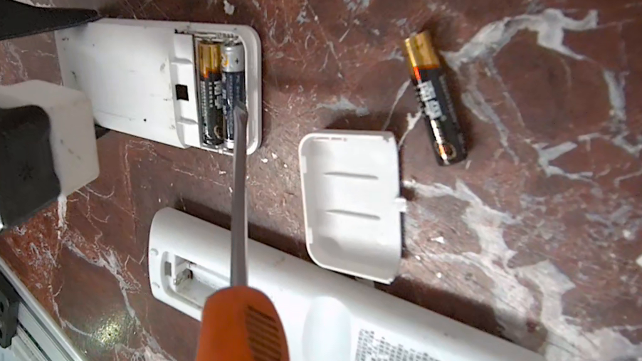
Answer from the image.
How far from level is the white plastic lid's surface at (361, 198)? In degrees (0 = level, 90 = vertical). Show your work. Normal (right, down, forward): x=-0.43, y=0.31, z=-0.85
Up: x=-0.46, y=0.30, z=-0.84
Result: 2°
